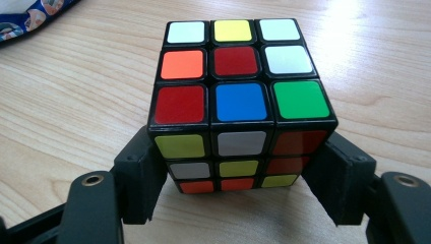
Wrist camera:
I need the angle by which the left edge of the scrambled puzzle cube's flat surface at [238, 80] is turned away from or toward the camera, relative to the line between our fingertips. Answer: 2° away
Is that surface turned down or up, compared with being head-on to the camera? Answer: up
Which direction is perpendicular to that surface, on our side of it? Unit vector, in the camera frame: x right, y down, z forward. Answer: (-0.02, -0.53, -0.85)
